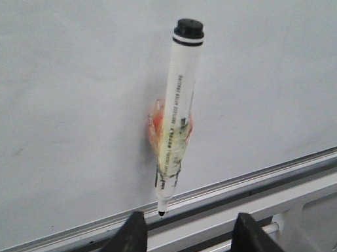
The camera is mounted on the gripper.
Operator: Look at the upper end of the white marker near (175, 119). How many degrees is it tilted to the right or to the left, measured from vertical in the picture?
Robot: Right by 8 degrees.
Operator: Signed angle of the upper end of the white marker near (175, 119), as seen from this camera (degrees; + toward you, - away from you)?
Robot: 33
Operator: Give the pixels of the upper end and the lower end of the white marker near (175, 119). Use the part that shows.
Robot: (190, 19) and (161, 215)
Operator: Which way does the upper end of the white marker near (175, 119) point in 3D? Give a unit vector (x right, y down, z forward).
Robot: (0.11, -0.85, -0.52)
